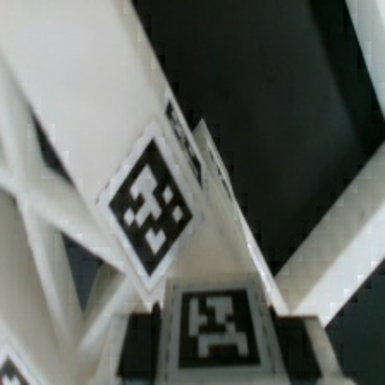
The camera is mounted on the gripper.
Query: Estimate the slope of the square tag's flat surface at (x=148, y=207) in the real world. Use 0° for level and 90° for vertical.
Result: 1°
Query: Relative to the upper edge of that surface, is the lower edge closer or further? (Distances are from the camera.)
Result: Further
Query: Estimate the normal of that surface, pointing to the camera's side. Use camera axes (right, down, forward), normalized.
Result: x=0.02, y=0.33, z=-0.95
